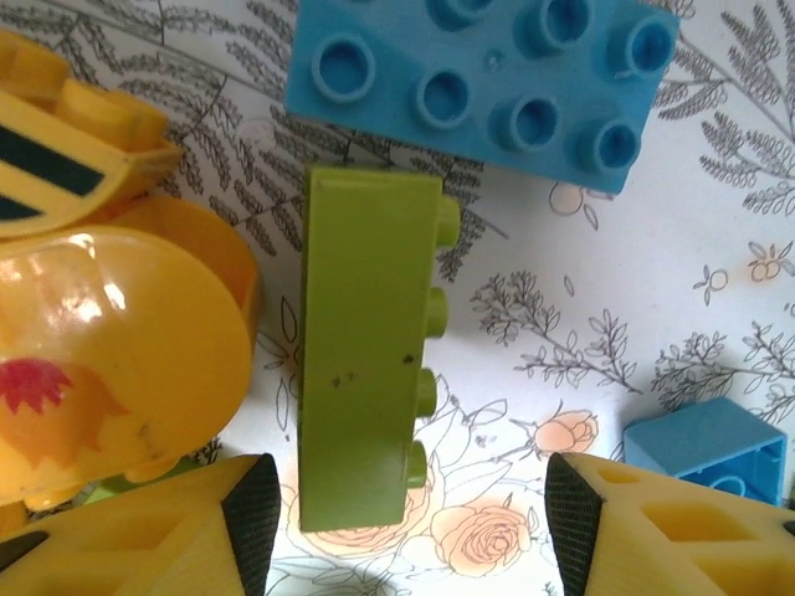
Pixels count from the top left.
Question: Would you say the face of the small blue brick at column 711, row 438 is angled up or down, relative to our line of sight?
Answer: up

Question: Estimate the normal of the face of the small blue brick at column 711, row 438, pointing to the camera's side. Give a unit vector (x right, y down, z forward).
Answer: x=-0.26, y=-0.91, z=-0.33

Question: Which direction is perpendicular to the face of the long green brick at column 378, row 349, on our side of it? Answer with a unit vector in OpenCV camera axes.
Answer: x=0.22, y=0.30, z=-0.93

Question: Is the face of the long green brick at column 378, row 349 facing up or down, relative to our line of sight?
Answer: down

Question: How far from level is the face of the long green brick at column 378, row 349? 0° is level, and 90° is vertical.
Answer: 2 degrees

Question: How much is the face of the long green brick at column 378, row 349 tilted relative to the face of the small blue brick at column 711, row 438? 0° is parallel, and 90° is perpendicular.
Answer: 89 degrees

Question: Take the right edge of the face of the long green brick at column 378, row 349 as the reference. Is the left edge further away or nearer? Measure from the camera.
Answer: nearer

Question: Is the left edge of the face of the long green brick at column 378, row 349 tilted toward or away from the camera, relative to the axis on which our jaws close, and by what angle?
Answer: toward the camera by 14 degrees

